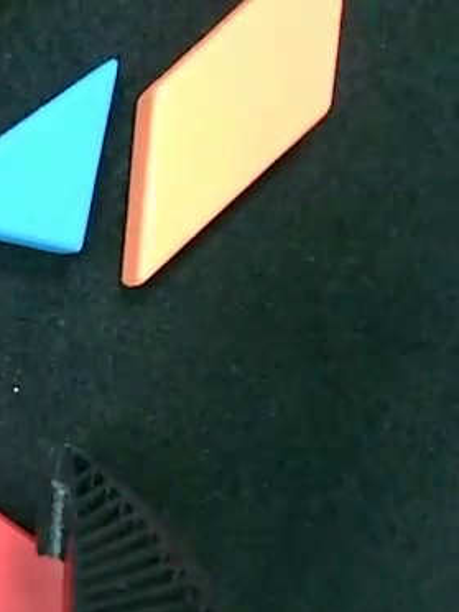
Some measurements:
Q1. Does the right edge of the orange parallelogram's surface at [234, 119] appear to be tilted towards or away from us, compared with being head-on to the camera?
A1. away from us

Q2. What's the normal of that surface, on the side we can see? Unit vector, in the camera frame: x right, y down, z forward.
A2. (0.51, 0.07, -0.86)

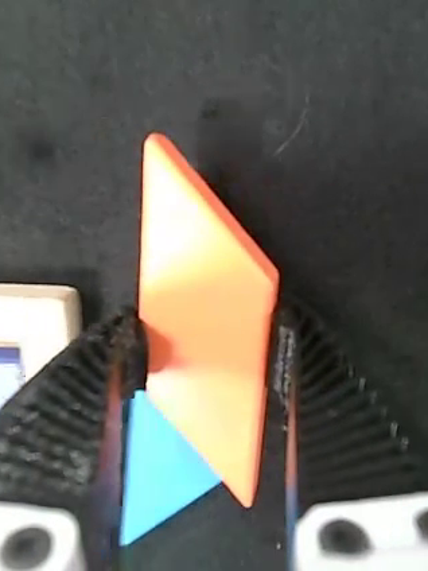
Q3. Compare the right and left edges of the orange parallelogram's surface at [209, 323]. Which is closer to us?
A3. the right edge

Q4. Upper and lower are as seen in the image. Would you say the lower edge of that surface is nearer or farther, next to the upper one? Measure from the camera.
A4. farther

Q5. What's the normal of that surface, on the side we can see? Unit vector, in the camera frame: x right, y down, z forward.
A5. (-0.32, 0.39, -0.86)

